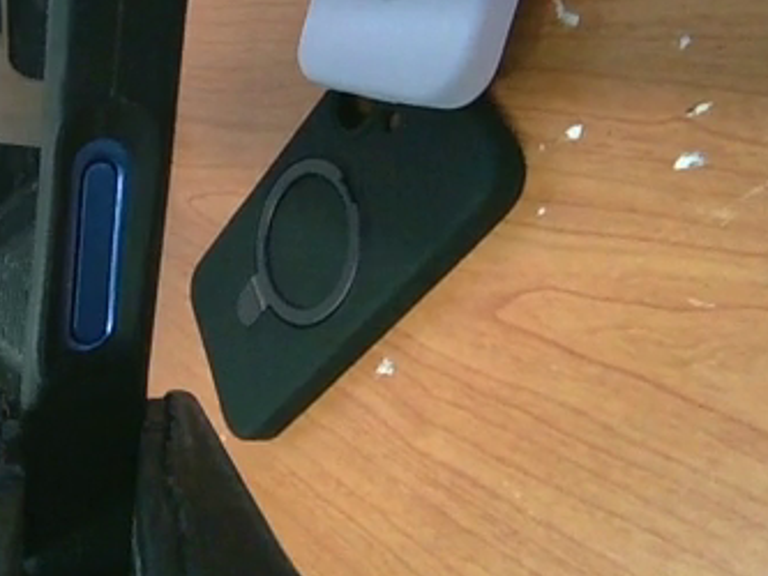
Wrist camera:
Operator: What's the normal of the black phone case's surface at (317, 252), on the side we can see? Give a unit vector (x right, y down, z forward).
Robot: (-0.75, -0.06, -0.66)
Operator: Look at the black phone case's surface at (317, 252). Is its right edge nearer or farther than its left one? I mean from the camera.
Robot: Nearer.
